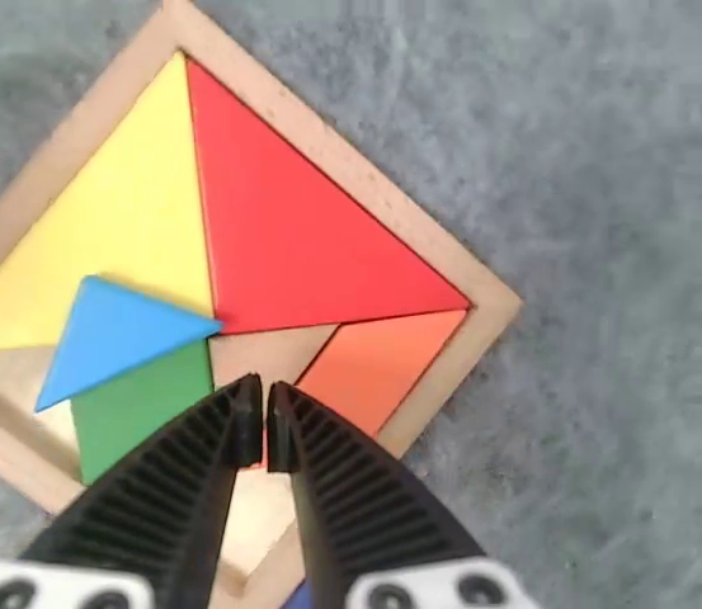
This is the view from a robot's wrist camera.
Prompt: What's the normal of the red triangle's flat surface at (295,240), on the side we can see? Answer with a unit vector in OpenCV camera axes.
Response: x=0.22, y=0.08, z=-0.97

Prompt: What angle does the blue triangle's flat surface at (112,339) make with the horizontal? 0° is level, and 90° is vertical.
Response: 5 degrees

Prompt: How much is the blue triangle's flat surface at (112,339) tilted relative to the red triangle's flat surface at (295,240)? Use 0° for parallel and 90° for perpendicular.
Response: 6 degrees

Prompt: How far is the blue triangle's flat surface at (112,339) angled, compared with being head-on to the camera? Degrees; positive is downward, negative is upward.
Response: 8

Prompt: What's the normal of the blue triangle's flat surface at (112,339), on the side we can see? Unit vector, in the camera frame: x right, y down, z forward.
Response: x=0.13, y=0.08, z=-0.99

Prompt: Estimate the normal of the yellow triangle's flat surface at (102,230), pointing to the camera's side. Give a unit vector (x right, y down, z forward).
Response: x=0.21, y=0.08, z=-0.97

